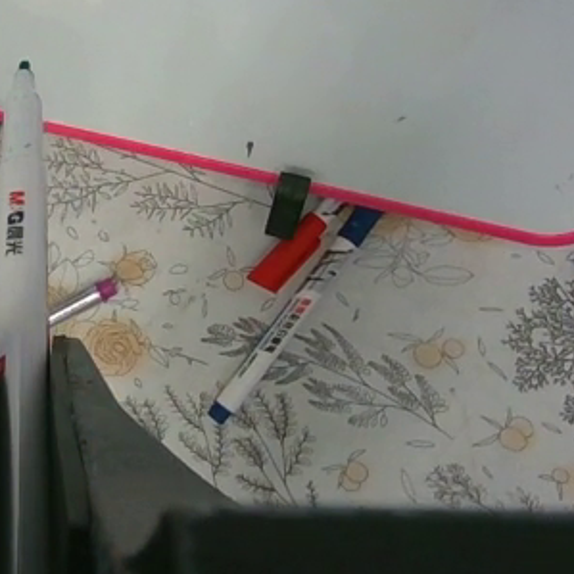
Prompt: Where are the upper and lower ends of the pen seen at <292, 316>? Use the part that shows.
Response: <372, 207> and <214, 421>

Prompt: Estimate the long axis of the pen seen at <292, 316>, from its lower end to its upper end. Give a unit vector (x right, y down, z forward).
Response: [0.58, -0.81, 0.12]

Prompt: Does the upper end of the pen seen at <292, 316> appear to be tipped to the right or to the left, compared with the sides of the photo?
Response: right

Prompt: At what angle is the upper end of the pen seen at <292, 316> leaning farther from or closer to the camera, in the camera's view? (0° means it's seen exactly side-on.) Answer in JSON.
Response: {"direction": "farther", "degrees": 5}

